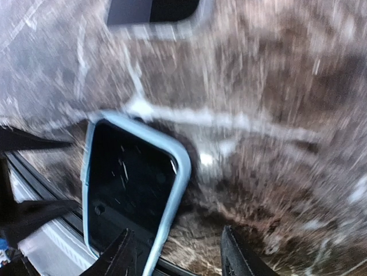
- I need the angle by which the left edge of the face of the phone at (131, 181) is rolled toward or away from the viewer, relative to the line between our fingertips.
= Away by 28°.
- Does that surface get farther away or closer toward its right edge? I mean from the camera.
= Closer.
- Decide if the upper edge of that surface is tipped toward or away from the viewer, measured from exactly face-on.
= Toward.
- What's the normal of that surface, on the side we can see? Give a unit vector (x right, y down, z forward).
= x=-0.45, y=0.16, z=-0.88
